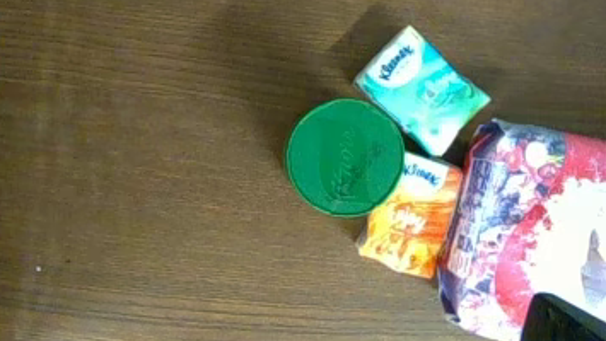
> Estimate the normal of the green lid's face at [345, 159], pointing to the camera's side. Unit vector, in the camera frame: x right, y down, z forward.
x=0.10, y=0.07, z=-0.99
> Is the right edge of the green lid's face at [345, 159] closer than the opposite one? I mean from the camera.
Nope
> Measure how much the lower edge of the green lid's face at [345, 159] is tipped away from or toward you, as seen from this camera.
Away by 3°
